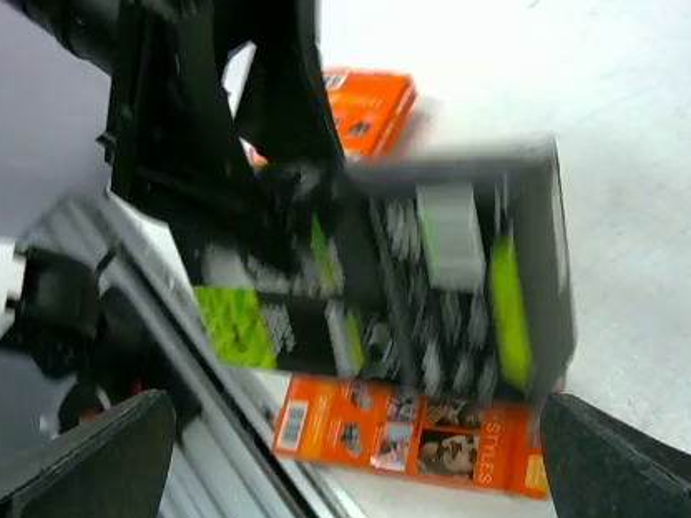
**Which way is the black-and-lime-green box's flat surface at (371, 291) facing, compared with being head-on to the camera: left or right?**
left

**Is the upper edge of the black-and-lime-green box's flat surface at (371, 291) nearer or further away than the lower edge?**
nearer

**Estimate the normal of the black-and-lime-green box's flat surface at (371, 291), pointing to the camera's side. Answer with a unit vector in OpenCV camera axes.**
(-0.47, 0.51, -0.72)

